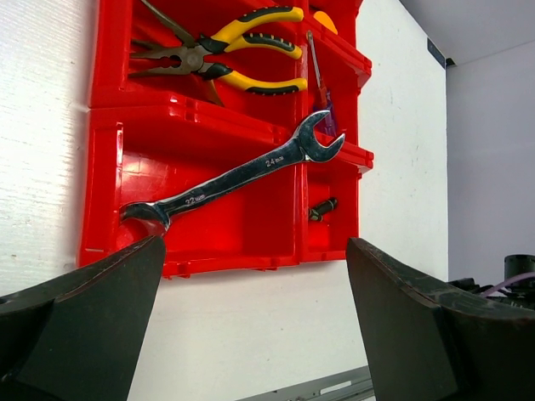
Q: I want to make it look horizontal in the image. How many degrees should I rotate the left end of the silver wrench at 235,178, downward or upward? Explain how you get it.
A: Ends: left 126,229; right 342,128
Result: turn it upward by 25°
